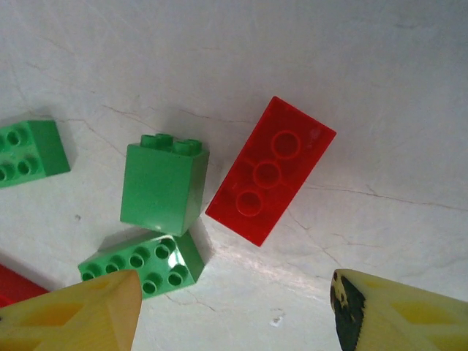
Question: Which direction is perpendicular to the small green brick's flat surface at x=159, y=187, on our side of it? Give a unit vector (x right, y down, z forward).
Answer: x=-0.10, y=0.15, z=-0.98

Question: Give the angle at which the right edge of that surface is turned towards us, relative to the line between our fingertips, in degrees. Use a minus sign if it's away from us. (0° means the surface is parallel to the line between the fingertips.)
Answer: 6

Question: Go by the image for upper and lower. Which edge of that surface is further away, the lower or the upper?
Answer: The lower edge

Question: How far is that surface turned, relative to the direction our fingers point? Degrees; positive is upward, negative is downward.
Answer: 17

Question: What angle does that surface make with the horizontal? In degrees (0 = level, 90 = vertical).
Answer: 3°

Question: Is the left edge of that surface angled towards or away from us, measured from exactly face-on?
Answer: Away from us

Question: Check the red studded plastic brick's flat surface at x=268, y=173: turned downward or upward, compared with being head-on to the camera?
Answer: Downward

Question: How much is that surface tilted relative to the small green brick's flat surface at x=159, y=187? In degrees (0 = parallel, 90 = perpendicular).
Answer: 4°

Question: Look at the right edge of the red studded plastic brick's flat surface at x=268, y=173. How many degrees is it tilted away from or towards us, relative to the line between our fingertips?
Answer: Towards us by 7°

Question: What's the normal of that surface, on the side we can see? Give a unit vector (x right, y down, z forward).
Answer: x=-0.13, y=0.21, z=-0.97

